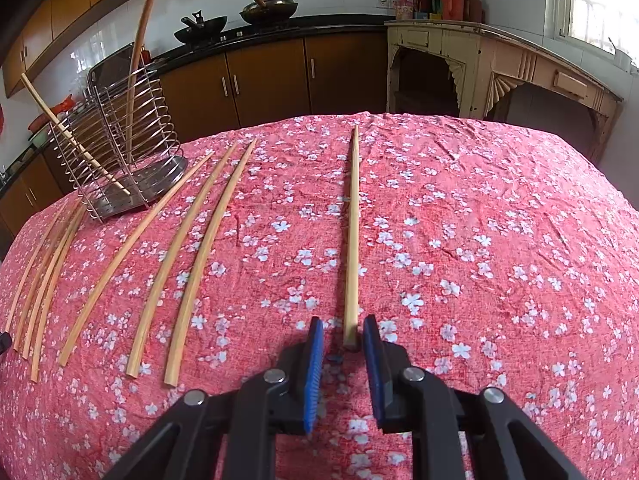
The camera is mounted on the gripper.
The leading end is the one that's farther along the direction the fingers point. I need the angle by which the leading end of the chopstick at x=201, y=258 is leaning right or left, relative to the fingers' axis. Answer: 3 deg left.
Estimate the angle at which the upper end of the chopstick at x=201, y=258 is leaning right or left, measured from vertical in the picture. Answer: 19 deg right.
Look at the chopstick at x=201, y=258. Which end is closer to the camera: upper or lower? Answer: Lower.
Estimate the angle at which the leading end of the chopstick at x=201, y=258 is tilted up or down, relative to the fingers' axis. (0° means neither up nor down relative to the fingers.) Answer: 36 deg up.
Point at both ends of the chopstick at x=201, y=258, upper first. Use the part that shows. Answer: x=255, y=138 and x=169, y=385
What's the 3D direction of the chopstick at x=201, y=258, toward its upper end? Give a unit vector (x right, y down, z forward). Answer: [0.01, -0.72, 0.69]
